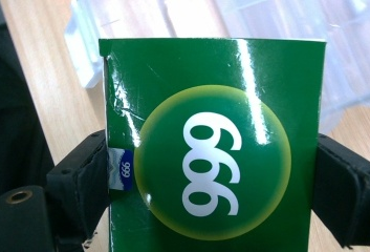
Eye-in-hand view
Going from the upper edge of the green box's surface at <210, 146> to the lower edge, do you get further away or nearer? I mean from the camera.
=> further away
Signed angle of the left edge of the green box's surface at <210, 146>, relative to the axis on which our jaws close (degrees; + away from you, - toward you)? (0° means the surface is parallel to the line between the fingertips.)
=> 2
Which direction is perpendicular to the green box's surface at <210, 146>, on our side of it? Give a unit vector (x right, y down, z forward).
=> (-0.02, 0.11, -0.99)
